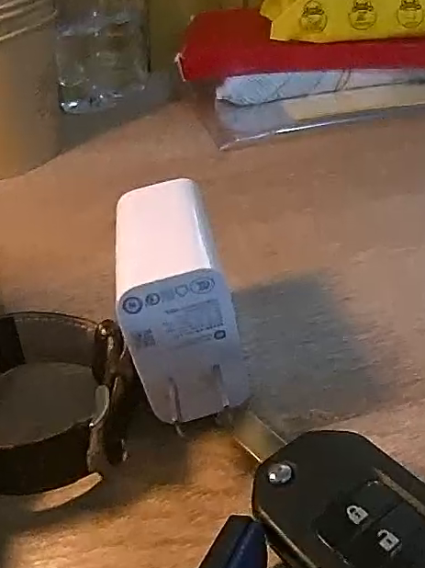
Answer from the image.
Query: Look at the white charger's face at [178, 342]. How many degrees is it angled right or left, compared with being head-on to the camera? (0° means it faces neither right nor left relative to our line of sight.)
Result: right by 7 degrees
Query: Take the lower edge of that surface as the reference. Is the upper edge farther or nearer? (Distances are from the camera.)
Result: nearer
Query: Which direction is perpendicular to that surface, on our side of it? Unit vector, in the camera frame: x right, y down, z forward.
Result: [0.13, 0.51, -0.85]
